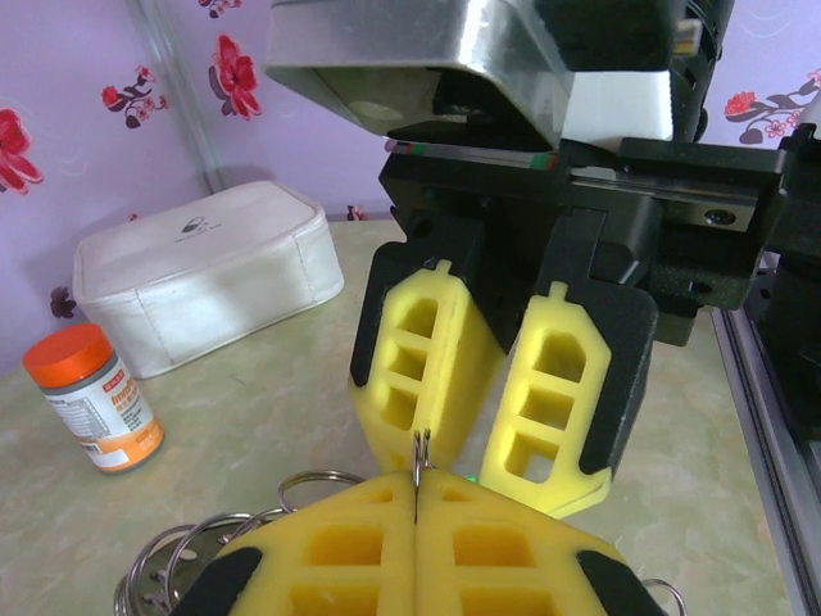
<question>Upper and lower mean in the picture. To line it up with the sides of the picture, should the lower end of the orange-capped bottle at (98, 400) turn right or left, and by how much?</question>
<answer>Turn it 35 deg left.</answer>
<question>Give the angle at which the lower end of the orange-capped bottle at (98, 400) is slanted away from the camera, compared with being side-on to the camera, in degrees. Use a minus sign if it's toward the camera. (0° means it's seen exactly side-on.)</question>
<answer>26</answer>
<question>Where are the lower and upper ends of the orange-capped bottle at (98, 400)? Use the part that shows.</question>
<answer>(142, 462) and (52, 334)</answer>
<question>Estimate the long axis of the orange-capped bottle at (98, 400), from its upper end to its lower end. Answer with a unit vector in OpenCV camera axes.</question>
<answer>x=0.22, y=0.84, z=0.49</answer>
